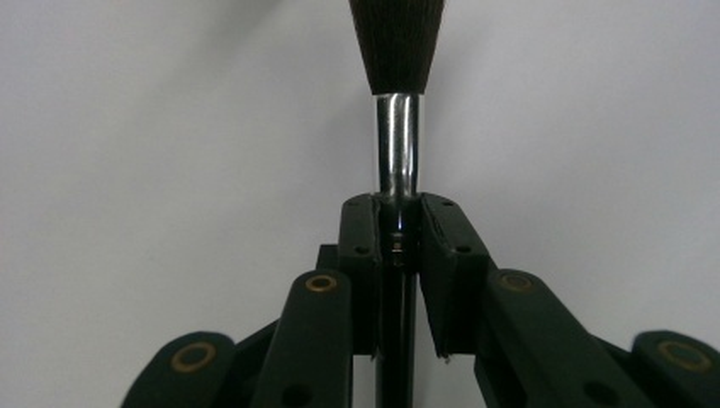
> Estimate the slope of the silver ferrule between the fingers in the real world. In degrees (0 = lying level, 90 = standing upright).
10 deg.
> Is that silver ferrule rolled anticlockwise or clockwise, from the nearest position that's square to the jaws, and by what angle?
Clockwise by 3 deg.
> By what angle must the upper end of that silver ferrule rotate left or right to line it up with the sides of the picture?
Turn it left by 3 deg.
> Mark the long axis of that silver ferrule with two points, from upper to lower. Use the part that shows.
x=400, y=94 and x=394, y=201
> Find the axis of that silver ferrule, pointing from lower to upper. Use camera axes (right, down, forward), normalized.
x=0.04, y=-0.99, z=-0.11
